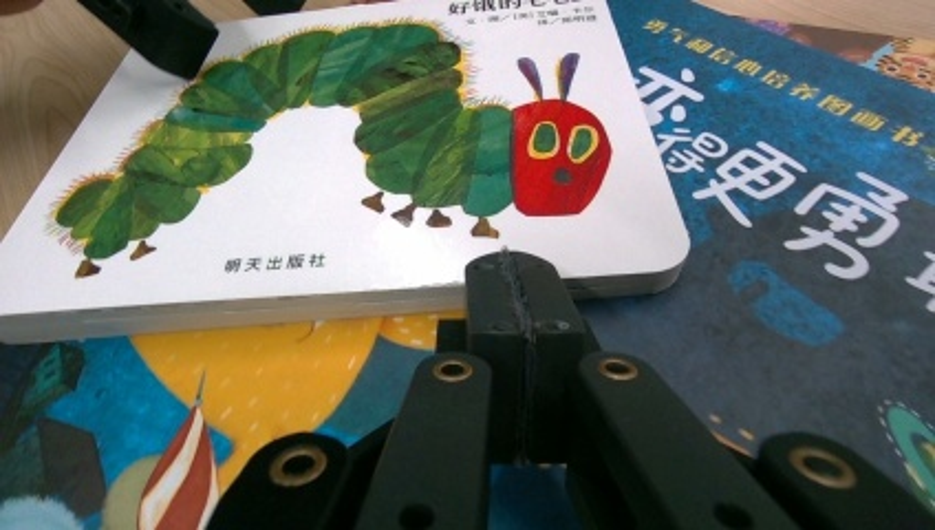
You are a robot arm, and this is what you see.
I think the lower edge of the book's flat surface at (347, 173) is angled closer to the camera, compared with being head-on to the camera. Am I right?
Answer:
Yes.
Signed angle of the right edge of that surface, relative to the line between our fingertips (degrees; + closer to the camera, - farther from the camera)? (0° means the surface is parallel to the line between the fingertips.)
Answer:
6
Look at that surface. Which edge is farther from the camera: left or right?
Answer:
Left.
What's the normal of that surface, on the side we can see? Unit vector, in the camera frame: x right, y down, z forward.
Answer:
(-0.10, -0.55, -0.83)
